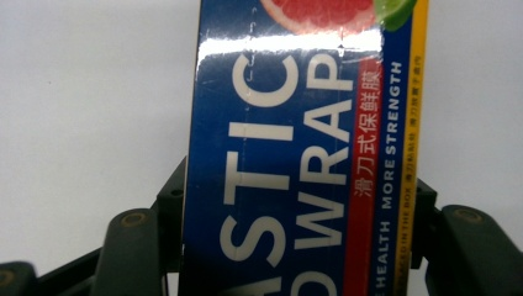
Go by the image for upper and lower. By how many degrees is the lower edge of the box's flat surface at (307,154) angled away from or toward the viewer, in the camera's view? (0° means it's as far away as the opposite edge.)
4 degrees away from the viewer.

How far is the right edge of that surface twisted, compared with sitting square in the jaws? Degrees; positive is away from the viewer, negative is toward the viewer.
-3

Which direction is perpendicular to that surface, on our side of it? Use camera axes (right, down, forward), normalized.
[-0.04, 0.05, -1.00]

